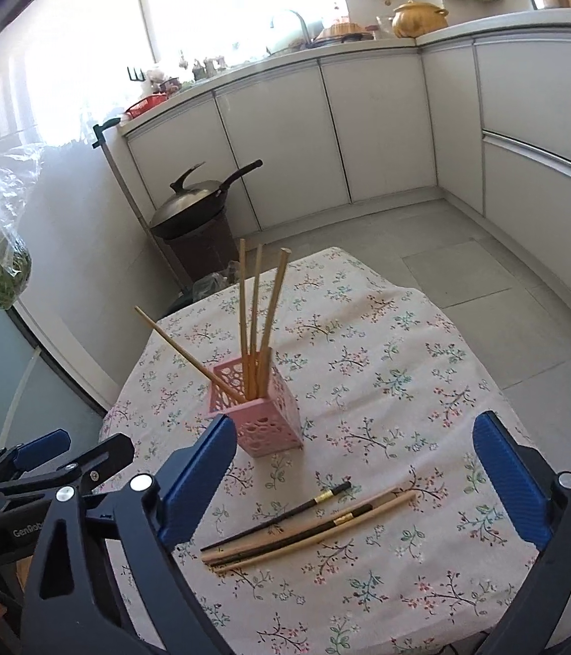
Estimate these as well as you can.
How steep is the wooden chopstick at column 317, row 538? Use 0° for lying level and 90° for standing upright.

0 deg.

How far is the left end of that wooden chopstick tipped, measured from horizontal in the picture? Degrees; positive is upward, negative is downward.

-22

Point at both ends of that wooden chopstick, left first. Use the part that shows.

column 213, row 571 and column 416, row 490

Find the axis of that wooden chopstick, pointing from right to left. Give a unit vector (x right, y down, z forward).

[-0.91, 0.42, 0.02]

